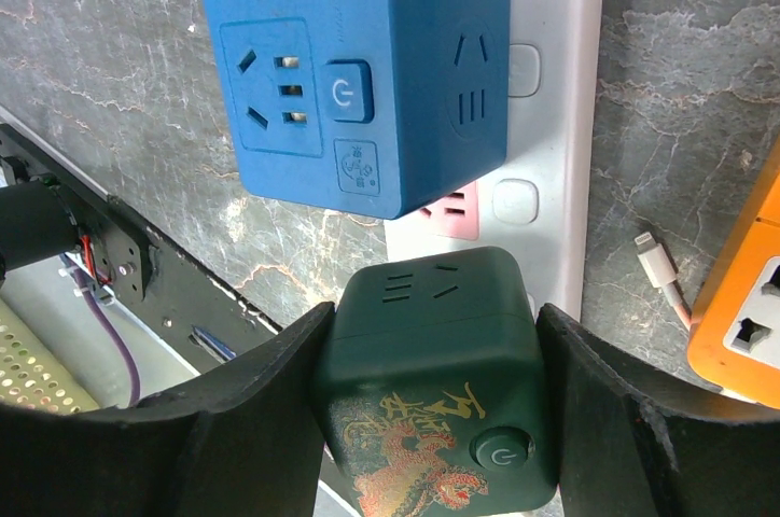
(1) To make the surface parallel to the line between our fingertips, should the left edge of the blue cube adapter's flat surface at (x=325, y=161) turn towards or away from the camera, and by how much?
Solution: turn it towards the camera by 30 degrees
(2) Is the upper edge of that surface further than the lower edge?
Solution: no
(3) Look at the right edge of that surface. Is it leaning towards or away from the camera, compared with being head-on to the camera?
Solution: towards
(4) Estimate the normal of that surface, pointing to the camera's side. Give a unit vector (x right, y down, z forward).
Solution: [-0.59, 0.37, -0.72]
